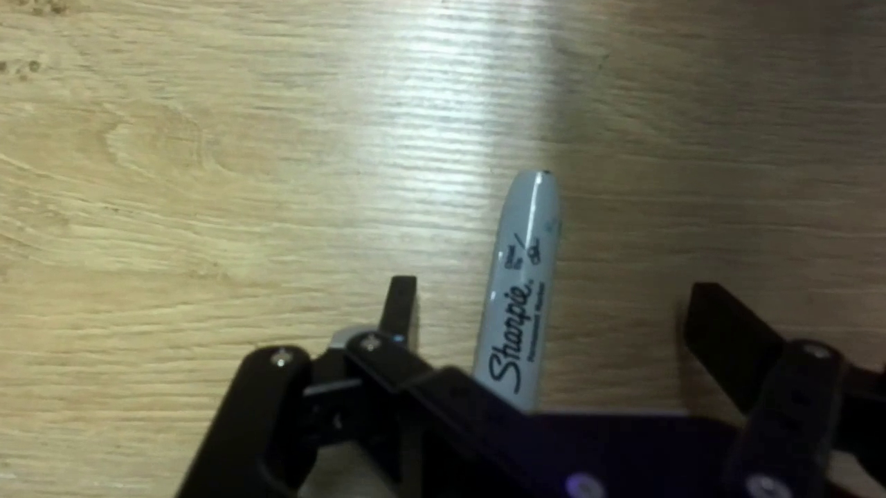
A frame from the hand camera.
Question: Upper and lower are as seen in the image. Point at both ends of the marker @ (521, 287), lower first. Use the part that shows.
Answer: (500, 406) and (541, 170)

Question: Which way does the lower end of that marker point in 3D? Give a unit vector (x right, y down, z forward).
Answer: x=-0.19, y=0.98, z=-0.11

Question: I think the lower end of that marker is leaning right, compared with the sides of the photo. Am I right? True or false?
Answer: False

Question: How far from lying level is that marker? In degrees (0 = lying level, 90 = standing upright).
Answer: 1°

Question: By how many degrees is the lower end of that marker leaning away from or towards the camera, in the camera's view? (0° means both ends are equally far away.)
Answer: Towards the camera by 4°

